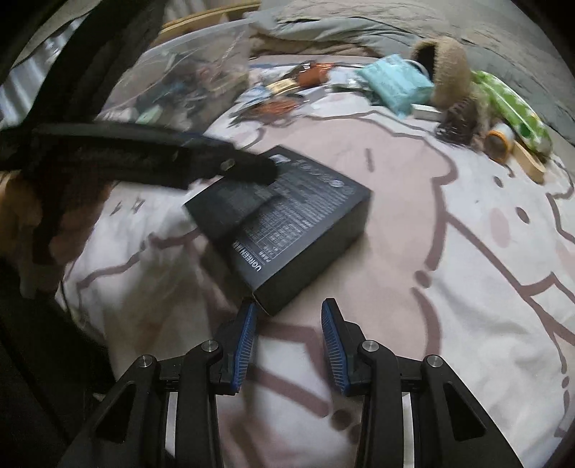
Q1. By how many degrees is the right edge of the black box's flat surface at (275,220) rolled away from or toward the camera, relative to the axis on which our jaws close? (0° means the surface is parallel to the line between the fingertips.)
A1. Toward by 8 degrees

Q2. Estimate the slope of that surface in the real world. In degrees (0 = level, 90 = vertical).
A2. 3 degrees

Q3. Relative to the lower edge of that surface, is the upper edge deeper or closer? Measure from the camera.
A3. Deeper

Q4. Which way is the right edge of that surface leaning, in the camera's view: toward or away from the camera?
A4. Toward

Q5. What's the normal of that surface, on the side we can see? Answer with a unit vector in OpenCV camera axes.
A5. [-0.14, -0.56, -0.82]

